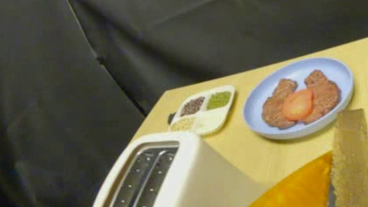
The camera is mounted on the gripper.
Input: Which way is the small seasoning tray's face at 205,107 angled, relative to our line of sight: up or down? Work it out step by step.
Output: Normal (right, down, forward): (-0.54, -0.73, -0.41)
Result: up
